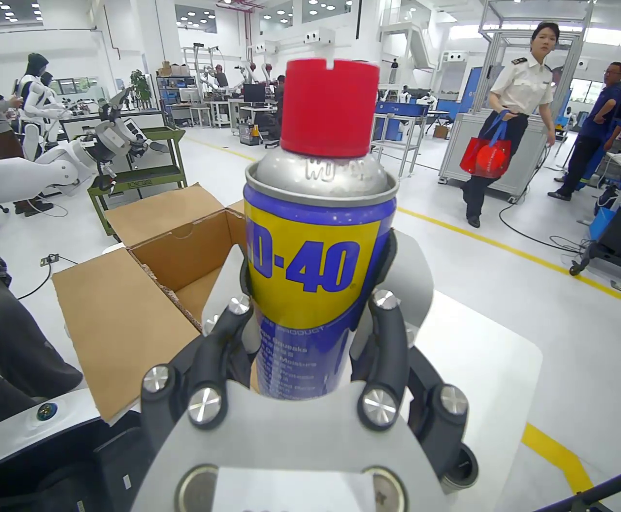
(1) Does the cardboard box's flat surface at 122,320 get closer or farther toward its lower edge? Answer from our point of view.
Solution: closer
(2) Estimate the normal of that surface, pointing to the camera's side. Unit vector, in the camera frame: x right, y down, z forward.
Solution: (0.06, -0.80, -0.60)
